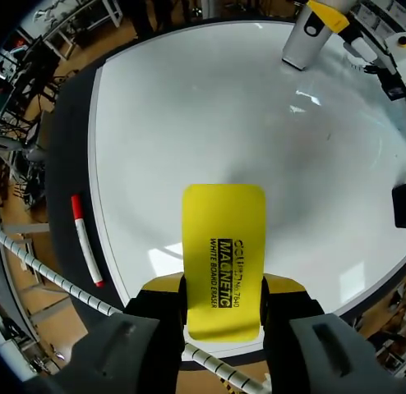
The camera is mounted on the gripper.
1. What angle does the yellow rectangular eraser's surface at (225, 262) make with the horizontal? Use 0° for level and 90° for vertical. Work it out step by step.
Normal (right, down, forward): x=-0.10, y=-0.14, z=-0.99
Up: x=-0.13, y=-0.07, z=-0.99
Result: 4 degrees
